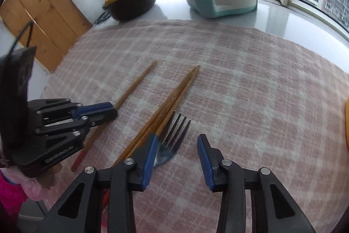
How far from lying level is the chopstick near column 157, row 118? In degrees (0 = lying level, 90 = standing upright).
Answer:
1 degree
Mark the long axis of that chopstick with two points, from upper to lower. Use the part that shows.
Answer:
column 201, row 67 and column 114, row 169
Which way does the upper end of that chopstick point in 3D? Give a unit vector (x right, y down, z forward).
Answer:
(0.64, -0.77, 0.09)
